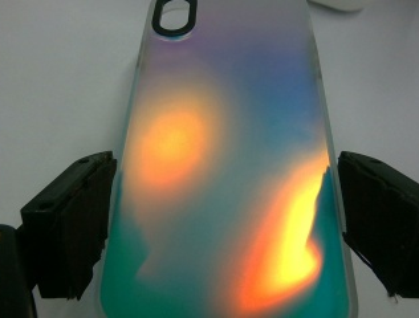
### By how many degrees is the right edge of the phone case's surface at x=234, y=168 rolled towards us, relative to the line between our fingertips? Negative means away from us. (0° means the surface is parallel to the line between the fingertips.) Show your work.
Normal (right, down, forward): (0.02, -0.38, -0.92)
Line between the fingertips: (1.00, 0.00, 0.04)
Result: 1

